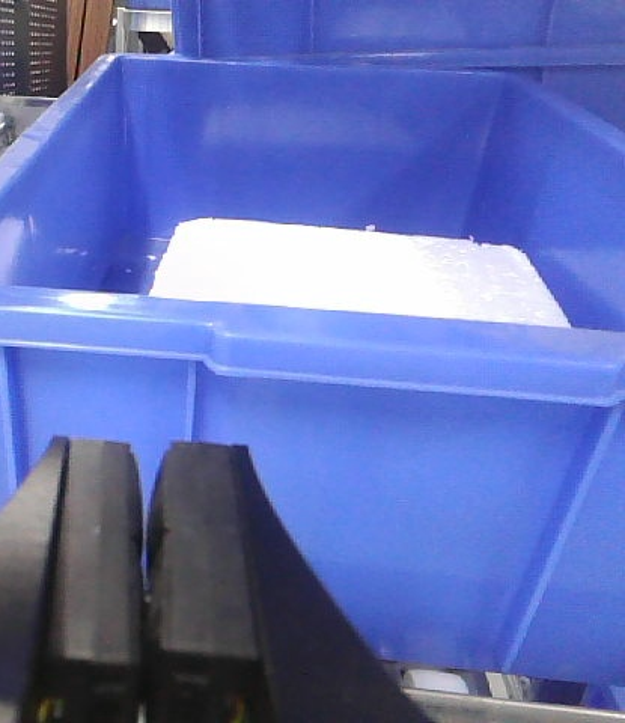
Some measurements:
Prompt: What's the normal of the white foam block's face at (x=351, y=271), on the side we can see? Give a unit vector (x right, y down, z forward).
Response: x=0.11, y=-0.85, z=-0.52

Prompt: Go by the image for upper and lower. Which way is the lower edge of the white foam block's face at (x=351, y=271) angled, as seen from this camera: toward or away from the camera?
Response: toward

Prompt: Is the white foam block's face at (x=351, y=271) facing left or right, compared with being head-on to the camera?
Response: right

